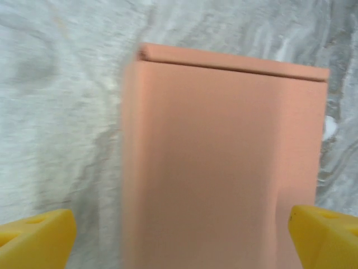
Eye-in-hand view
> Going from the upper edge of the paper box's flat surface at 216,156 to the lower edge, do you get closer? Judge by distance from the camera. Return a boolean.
false
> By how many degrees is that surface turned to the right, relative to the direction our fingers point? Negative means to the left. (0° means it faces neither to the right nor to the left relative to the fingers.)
19
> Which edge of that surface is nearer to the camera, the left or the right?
left
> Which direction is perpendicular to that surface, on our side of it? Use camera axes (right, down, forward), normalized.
(0.31, 0.12, -0.94)
